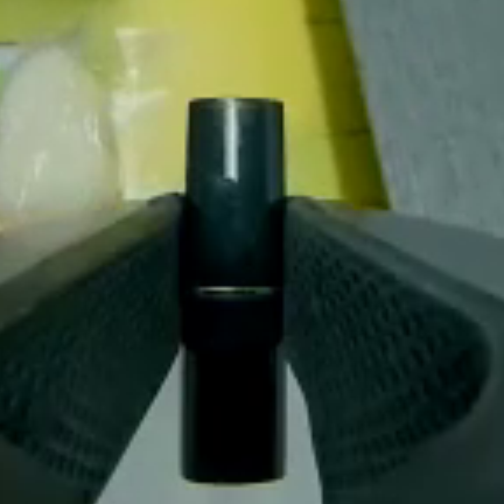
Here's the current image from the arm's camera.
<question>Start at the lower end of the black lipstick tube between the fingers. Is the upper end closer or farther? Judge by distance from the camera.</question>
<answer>closer</answer>
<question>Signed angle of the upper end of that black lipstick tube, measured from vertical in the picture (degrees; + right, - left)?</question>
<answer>0</answer>
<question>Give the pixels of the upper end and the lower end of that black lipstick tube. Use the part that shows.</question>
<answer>(234,99) and (233,485)</answer>
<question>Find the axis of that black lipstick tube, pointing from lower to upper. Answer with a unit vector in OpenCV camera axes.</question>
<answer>[0.00, -0.98, -0.21]</answer>
